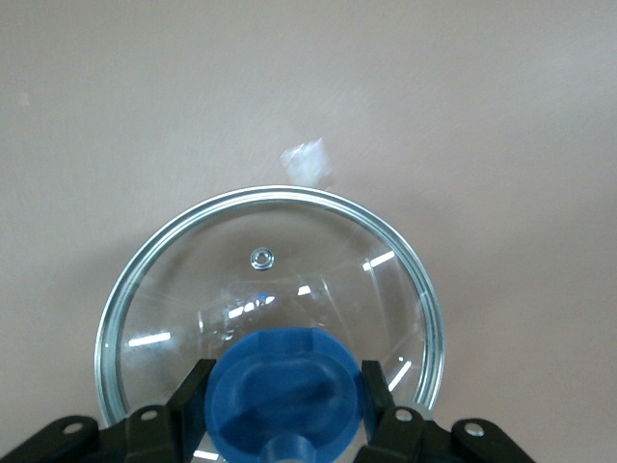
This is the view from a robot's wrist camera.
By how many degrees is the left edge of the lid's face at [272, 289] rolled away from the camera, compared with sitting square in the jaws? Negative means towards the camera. -7
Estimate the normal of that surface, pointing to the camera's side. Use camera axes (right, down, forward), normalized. x=0.12, y=0.03, z=-0.99
